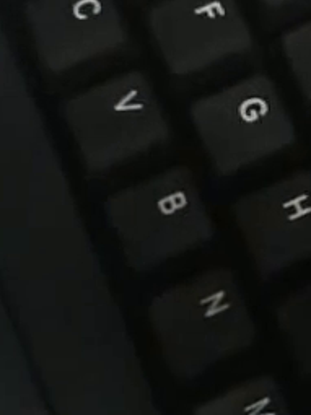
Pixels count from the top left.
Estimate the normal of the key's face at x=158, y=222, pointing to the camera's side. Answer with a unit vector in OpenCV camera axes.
[-0.36, -0.12, -0.93]
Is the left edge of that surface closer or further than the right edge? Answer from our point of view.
Further.
